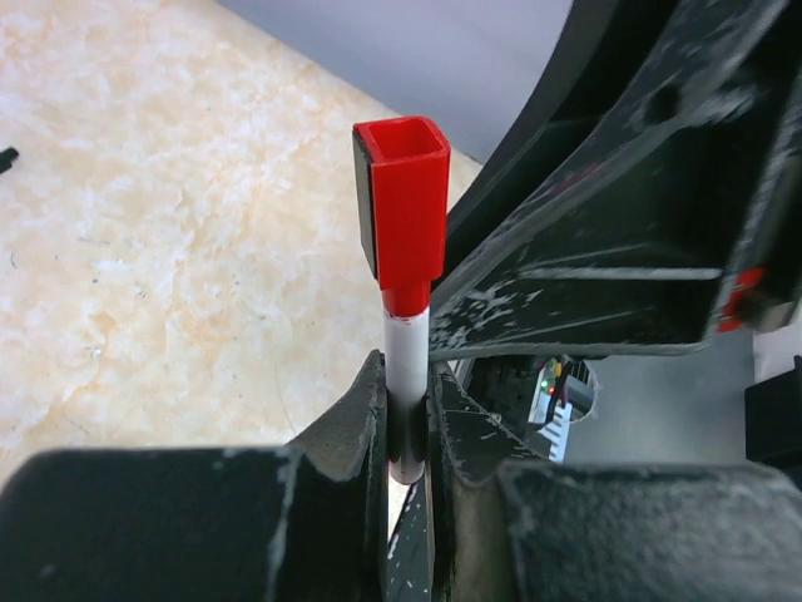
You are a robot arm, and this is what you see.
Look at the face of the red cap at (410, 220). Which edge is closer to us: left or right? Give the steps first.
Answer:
Normal (right, down, forward): [0.26, 0.68, -0.69]
Result: left
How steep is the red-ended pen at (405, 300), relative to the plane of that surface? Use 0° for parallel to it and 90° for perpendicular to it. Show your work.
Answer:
Ends: lower (409, 483); upper (401, 117)
Axis, upper to lower (right, down, forward): [0.02, 0.66, 0.75]
Other normal: [0.26, 0.68, -0.69]
Result: 4°
